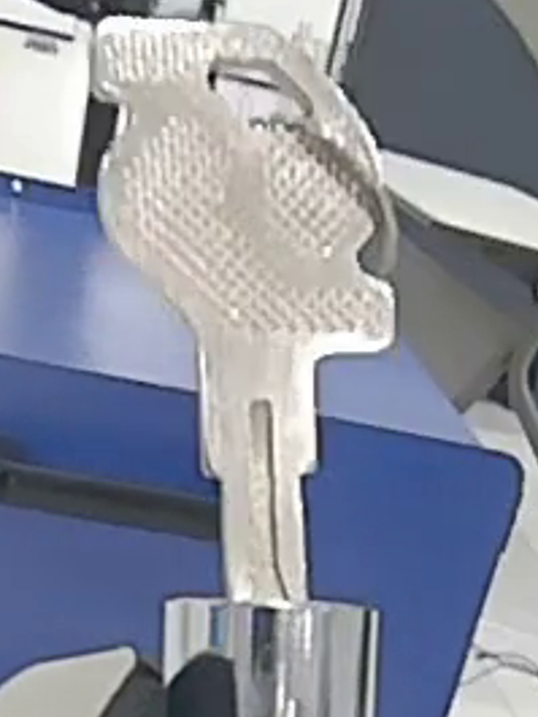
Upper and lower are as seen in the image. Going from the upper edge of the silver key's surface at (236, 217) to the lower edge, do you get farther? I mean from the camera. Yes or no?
no
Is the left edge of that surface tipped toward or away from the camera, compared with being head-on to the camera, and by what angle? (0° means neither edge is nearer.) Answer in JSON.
{"direction": "toward", "degrees": 2}
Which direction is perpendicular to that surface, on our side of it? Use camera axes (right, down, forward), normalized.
[0.05, -0.21, -0.98]
